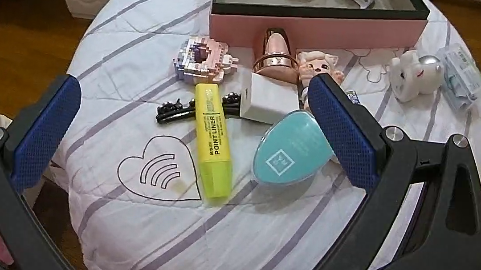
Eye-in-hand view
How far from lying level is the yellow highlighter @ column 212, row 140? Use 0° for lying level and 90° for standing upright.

5°

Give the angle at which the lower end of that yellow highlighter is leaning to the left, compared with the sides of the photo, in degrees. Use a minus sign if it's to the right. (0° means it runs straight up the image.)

-6

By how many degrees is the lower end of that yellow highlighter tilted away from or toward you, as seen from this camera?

18° toward me

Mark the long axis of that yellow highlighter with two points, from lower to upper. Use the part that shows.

column 219, row 197 and column 206, row 83

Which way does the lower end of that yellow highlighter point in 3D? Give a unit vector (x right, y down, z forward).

x=0.16, y=0.94, z=-0.31

